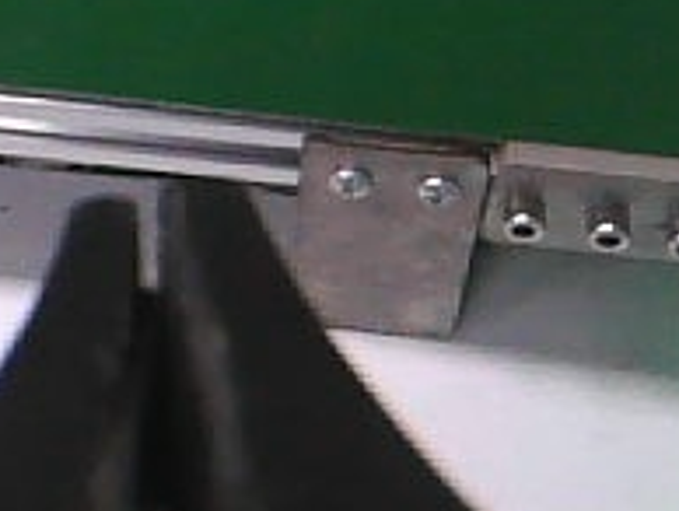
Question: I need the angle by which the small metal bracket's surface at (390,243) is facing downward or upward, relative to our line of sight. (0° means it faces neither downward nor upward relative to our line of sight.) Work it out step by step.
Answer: Normal (right, down, forward): [-0.07, 0.88, -0.47]
Result: 62 degrees down.

